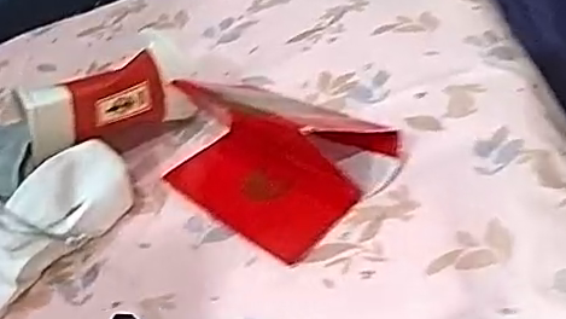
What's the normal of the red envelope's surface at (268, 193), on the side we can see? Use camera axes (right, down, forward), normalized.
[-0.27, -0.71, -0.65]
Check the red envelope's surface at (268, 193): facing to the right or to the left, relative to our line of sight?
Left.
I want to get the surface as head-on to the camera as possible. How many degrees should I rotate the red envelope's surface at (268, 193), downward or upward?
Turn it 45 degrees down.
